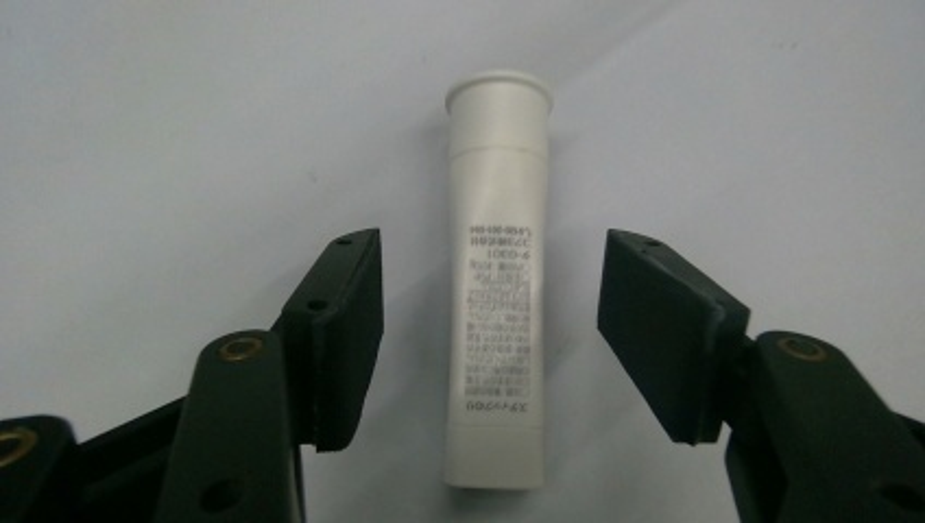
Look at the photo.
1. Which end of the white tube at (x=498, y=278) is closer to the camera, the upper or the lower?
Lower.
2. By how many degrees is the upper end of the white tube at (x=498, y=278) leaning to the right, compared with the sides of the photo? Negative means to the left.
1
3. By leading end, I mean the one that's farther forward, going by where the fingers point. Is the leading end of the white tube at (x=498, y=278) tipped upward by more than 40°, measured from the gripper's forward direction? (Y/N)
Y
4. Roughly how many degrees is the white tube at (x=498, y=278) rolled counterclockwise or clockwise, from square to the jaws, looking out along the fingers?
CW by 2°.
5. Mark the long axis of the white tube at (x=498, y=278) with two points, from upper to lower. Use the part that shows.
(x=502, y=72) and (x=494, y=488)
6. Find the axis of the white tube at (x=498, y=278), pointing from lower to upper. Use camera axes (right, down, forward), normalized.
x=0.03, y=-0.98, z=0.17
